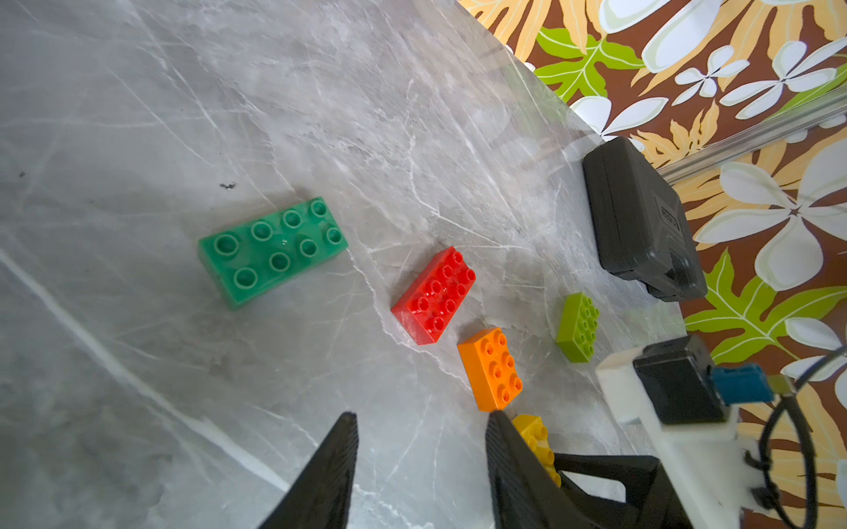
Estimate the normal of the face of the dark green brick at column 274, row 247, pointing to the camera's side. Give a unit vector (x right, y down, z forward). (0.59, -0.29, -0.75)
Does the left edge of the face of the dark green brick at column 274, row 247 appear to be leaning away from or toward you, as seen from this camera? Toward.
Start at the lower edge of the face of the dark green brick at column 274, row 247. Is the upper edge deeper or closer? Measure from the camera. Deeper.
